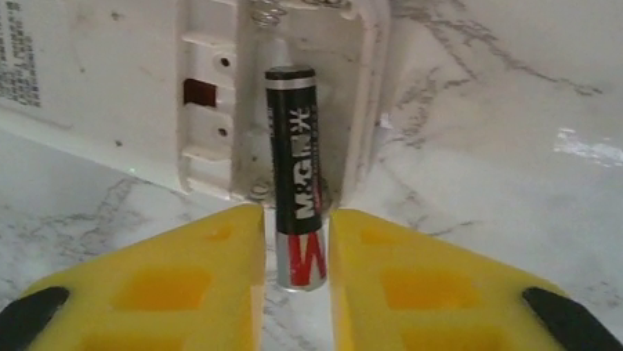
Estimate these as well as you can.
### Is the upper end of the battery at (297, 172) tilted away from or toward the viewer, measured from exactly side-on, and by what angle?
Toward the viewer by 23°

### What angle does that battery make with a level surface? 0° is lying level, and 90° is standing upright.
10°

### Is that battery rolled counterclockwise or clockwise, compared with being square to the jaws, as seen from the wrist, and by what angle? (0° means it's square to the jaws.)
Counterclockwise by 5°

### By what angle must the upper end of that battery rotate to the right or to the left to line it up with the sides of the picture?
Turn it to the right by 4°

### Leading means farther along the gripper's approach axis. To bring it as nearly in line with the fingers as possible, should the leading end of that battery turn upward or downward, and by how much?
Turn it downward by 73°

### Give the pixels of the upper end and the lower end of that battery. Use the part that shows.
(288, 65) and (306, 289)

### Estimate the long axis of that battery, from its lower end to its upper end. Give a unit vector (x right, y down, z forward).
(-0.07, -0.92, -0.39)

